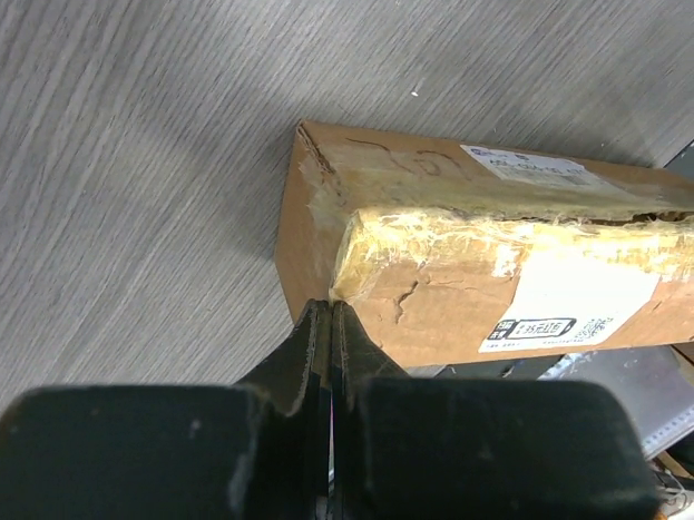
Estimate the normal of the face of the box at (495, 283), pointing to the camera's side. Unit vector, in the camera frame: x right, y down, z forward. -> [0.26, 0.59, -0.77]
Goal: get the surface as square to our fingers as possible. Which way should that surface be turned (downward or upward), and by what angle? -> Turn it downward by 14 deg
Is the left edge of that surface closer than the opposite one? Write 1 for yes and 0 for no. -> 1
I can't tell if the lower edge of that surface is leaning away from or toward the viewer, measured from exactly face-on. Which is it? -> Away from the viewer
